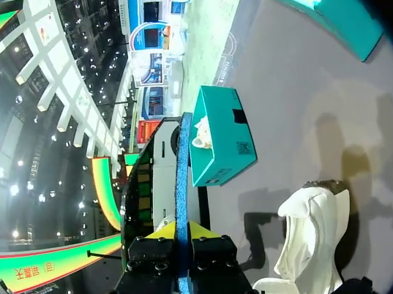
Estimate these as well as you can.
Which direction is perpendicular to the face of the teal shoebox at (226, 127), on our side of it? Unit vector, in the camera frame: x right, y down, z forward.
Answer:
[0.19, -0.44, -0.88]
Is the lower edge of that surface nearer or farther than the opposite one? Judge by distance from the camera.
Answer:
nearer
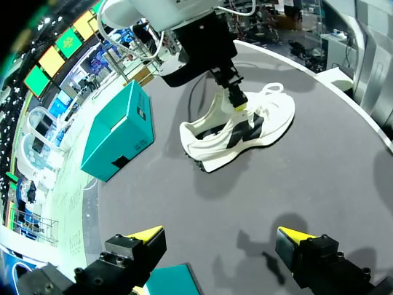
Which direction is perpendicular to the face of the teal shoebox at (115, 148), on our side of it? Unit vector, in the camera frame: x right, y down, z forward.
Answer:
[0.33, 0.67, -0.67]
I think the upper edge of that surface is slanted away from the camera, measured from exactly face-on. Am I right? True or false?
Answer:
false
